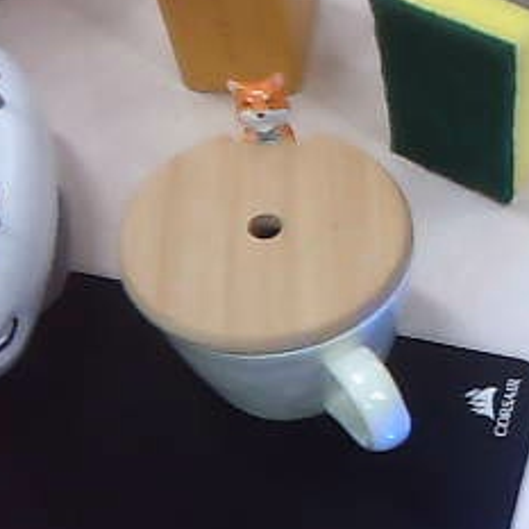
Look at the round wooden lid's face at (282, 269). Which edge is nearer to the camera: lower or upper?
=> Lower
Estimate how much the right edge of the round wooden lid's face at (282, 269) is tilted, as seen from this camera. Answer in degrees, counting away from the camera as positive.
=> -11
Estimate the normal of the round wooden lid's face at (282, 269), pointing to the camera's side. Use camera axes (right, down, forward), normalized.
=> (-0.16, -0.59, -0.79)
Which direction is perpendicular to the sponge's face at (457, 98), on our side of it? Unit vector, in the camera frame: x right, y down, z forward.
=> (-0.57, 0.71, -0.43)
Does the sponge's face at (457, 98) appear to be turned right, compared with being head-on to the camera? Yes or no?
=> No
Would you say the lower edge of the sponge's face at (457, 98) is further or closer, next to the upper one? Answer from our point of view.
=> Further
